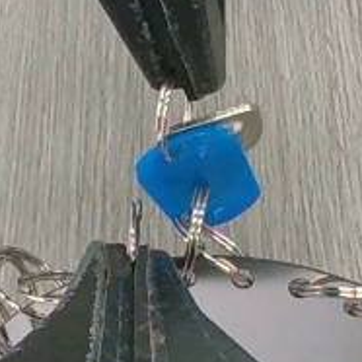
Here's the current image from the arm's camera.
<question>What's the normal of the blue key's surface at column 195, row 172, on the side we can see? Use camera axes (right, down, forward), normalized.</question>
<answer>(0.20, 0.42, -0.88)</answer>
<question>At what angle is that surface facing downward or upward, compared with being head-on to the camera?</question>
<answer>25° down</answer>
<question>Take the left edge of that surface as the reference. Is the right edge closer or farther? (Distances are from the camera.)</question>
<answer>Farther</answer>
